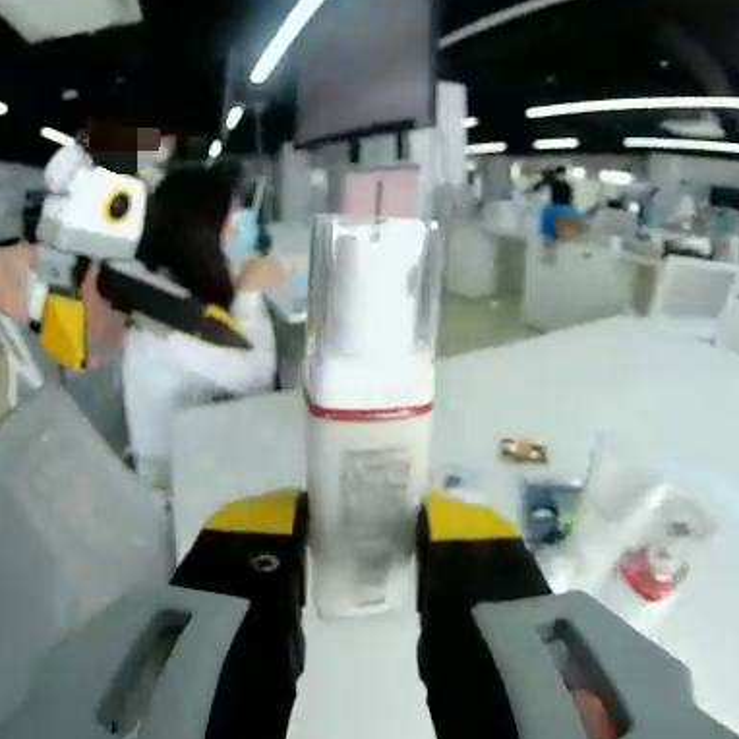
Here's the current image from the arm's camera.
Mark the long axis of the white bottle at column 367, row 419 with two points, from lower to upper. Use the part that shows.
column 371, row 619 and column 363, row 217
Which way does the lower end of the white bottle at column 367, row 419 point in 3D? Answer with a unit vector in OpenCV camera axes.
x=0.02, y=0.95, z=0.30
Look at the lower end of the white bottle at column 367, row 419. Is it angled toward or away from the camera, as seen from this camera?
Away
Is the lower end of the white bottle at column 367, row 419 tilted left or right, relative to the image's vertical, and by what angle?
Right by 1 degree
